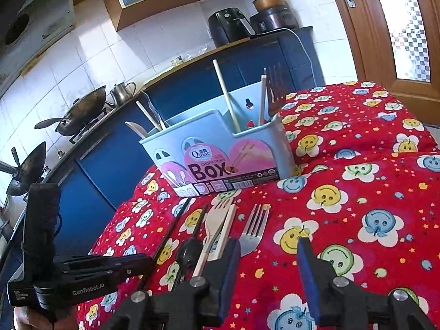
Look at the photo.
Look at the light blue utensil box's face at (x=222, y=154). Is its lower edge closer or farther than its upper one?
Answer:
farther
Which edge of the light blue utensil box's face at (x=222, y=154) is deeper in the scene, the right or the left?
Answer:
left
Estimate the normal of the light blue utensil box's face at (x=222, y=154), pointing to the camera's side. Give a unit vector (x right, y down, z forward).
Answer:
[-0.28, 0.57, -0.77]
